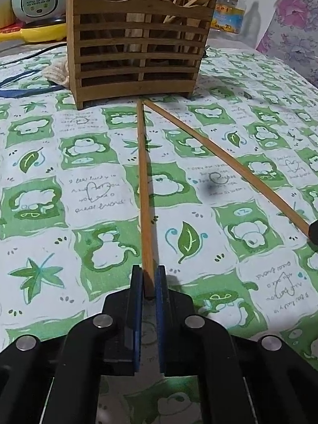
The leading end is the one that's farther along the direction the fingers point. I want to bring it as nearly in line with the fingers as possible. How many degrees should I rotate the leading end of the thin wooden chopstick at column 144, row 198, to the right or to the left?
turn it right by 3°
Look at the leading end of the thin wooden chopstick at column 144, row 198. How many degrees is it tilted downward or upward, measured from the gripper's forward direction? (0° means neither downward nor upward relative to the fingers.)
up by 37°
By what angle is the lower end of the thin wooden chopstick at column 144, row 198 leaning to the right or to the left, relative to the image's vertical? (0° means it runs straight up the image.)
right by 3°
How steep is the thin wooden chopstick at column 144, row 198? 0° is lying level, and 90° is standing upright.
1°
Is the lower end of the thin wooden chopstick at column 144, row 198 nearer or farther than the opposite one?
nearer
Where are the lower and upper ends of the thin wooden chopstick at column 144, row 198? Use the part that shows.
column 149, row 297 and column 139, row 99
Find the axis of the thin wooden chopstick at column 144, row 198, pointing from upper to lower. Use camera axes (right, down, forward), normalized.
[0.07, 0.79, -0.61]
